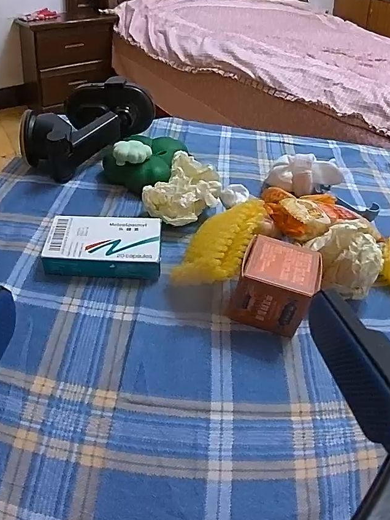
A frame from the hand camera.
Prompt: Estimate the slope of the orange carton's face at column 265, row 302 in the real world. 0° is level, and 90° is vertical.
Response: 90°

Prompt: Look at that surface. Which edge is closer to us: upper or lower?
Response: the upper edge

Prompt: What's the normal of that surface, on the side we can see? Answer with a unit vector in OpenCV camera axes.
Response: [-0.36, 0.61, -0.70]

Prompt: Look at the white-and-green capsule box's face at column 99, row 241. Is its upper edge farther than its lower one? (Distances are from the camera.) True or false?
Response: true

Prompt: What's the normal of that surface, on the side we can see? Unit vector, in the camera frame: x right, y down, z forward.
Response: [0.06, -0.69, -0.72]

